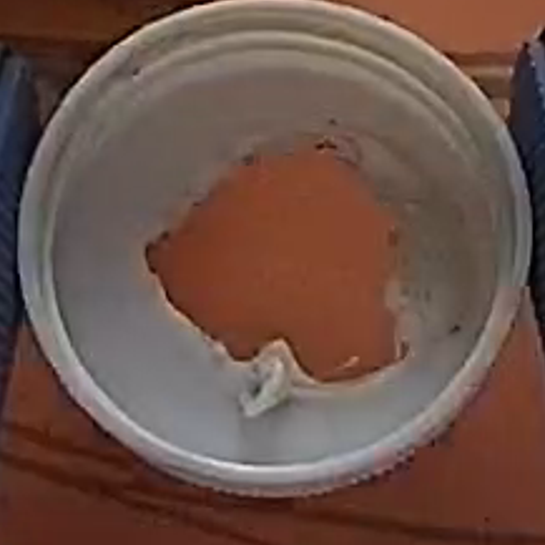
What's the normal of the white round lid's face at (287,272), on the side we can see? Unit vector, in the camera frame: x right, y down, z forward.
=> x=-0.04, y=-0.19, z=-0.98
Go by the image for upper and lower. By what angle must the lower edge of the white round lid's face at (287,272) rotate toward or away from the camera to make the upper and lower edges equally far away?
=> Turn it away from the camera by 11°.
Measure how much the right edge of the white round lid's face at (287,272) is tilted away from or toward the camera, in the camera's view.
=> Toward the camera by 2°.
